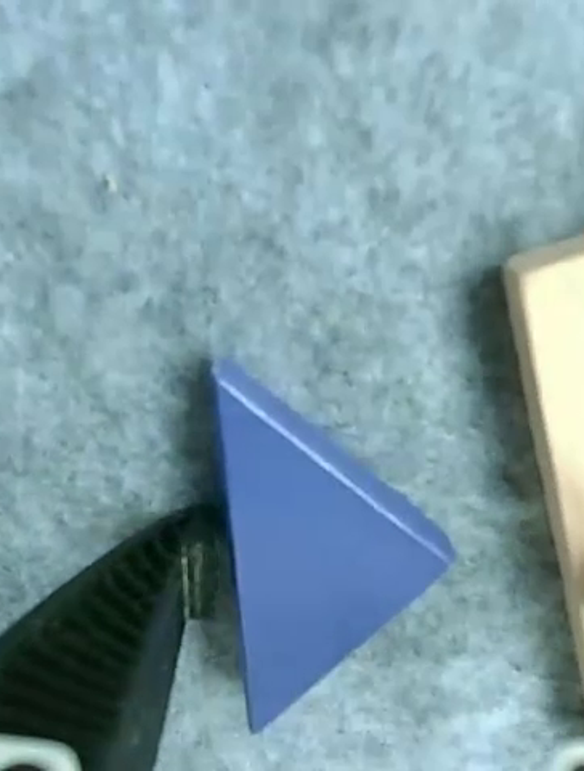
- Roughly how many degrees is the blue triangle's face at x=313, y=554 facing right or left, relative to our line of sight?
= Right by 5°.
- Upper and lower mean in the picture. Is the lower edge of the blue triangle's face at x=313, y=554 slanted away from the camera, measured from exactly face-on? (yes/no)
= Yes.
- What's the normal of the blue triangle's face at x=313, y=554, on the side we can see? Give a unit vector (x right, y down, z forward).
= [0.05, 0.37, -0.93]
